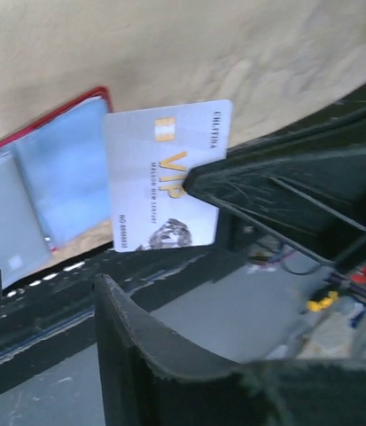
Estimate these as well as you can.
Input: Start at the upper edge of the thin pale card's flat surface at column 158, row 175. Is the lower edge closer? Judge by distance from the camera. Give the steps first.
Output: Normal (right, down, forward): (0.18, 0.63, -0.76)
Result: No
